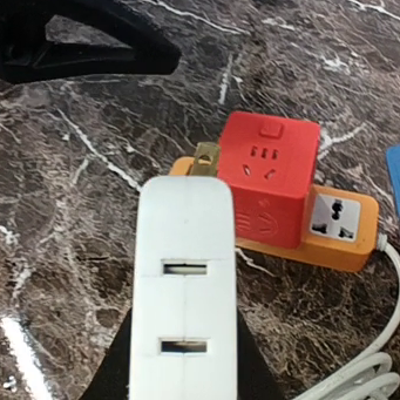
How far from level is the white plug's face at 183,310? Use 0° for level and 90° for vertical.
14°.
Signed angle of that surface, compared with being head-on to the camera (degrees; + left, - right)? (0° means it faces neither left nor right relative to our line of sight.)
0
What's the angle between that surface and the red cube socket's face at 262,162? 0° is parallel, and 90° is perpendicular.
14°.
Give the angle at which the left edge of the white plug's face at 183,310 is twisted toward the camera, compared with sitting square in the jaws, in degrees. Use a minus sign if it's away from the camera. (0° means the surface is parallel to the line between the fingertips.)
0
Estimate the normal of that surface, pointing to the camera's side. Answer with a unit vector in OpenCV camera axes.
[0.03, -0.36, -0.93]
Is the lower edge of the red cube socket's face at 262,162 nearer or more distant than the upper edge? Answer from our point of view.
Nearer.
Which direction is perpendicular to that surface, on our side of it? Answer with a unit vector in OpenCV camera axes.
[-0.10, -0.54, -0.83]
